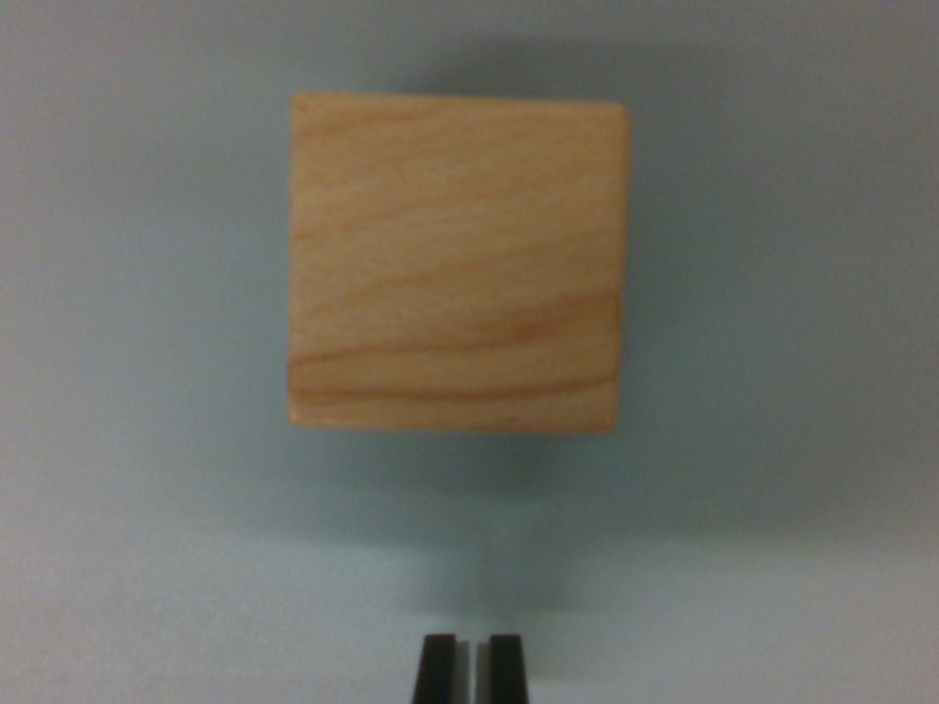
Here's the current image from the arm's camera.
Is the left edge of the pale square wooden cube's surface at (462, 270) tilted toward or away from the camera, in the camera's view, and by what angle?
toward by 2°
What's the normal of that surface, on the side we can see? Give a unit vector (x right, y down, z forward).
[0.05, 0.12, -0.99]
